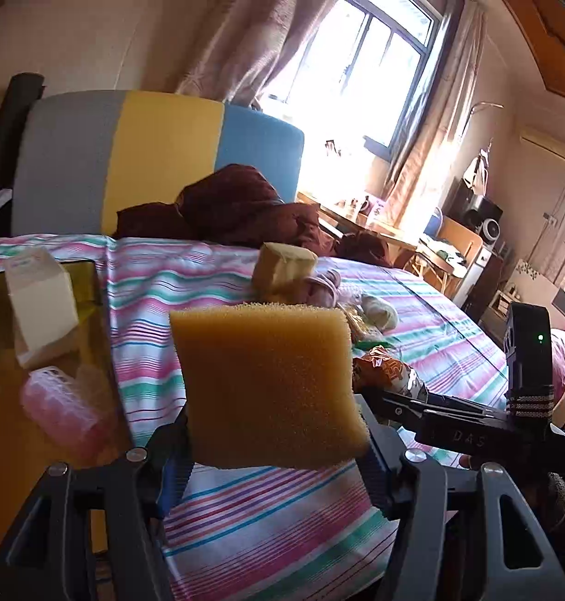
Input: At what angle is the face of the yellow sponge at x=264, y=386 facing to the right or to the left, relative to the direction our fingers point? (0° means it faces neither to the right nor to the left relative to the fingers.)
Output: 4 degrees left.
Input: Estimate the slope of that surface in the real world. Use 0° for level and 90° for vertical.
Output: 59 degrees.
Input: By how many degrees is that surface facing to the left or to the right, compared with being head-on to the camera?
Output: 5 degrees left.
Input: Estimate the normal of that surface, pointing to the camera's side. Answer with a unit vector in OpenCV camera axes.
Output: (-0.03, -0.07, -1.00)
